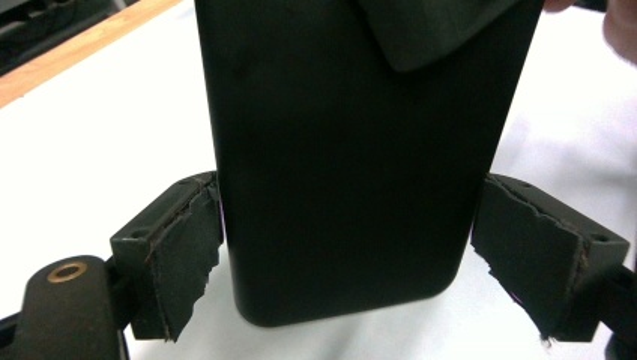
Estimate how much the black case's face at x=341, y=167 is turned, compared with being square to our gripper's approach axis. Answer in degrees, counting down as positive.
9

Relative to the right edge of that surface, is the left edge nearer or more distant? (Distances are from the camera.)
nearer

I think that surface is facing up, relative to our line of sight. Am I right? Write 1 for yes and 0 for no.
0

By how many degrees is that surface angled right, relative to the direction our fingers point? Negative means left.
10

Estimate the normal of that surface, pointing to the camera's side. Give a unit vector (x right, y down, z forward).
(0.18, 0.44, -0.88)

